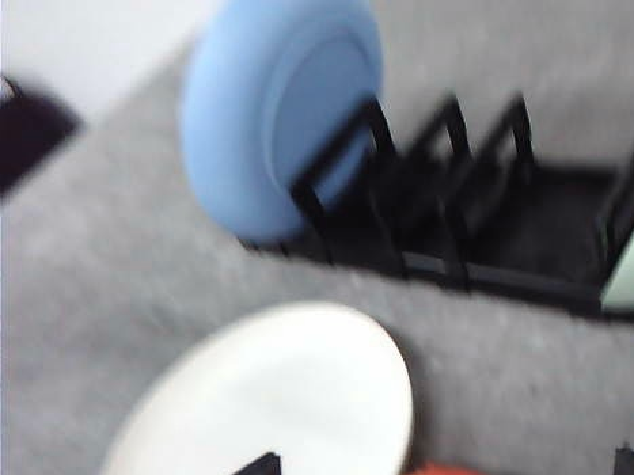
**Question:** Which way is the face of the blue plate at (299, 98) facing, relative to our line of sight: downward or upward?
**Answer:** down

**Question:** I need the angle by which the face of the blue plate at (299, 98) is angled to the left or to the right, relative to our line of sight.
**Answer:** right by 52°

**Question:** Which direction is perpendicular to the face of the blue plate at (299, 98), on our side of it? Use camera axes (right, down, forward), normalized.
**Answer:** x=0.78, y=0.33, z=-0.53

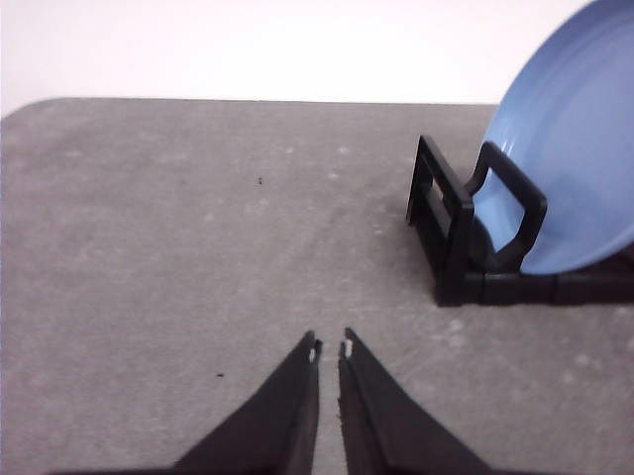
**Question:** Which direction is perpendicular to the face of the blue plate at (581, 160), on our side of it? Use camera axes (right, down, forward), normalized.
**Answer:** x=-0.91, y=-0.33, z=-0.25

